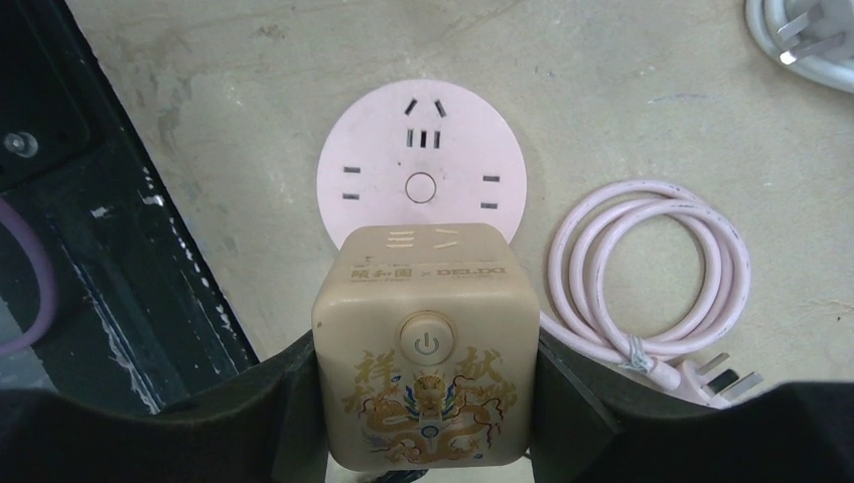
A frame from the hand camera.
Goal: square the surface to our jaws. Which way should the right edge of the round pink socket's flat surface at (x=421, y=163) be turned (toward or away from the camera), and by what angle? turn it away from the camera by 2 degrees
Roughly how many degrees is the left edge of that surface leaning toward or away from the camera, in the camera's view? away from the camera by 4 degrees
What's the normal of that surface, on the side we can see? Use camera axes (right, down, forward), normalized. [-0.06, 0.12, -0.99]
